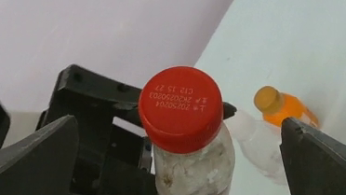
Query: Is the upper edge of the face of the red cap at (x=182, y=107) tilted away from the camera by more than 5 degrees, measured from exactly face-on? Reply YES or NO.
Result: YES
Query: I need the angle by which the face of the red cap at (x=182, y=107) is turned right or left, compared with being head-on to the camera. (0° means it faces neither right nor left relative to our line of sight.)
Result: 3 degrees left.
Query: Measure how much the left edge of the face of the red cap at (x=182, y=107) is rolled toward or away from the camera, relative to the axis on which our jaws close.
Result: 2 degrees away.
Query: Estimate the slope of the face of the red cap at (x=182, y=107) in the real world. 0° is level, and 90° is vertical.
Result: 41 degrees.
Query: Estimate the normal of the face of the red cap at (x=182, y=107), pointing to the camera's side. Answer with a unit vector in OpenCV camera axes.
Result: [-0.07, -0.45, -0.89]
